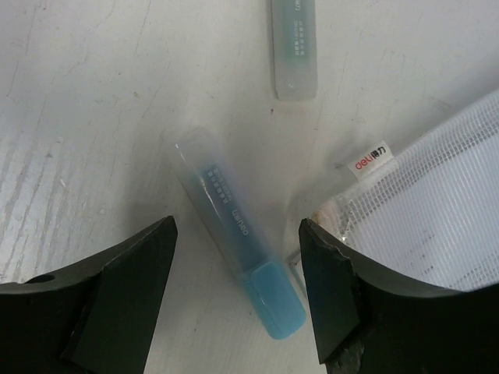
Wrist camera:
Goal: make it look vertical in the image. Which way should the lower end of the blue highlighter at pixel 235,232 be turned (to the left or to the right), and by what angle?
Turn it 29 degrees left.
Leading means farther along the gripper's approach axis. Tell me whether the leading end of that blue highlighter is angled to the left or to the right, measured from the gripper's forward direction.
Left.
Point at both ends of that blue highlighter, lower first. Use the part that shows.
291,333 and 183,136
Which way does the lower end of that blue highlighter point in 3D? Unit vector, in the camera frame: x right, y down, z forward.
x=0.48, y=0.88, z=-0.01
